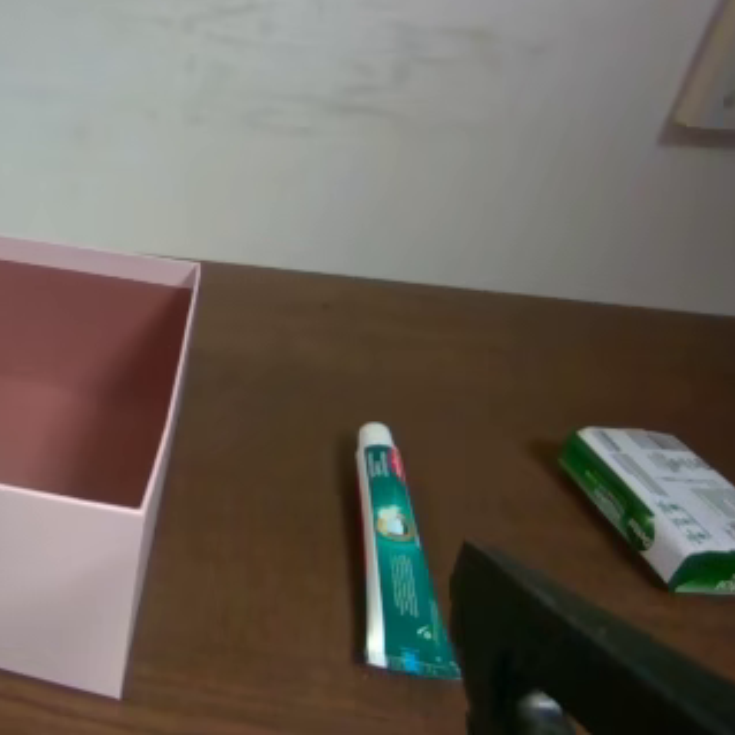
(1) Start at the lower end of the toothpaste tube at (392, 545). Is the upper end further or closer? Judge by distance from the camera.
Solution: further
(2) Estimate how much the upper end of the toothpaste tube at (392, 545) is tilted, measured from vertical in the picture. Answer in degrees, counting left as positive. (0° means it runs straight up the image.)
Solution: 8
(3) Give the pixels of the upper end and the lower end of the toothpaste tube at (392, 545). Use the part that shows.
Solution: (374, 424) and (411, 677)
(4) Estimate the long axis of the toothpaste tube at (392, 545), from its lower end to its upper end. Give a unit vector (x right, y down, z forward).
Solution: [-0.08, -0.60, 0.80]
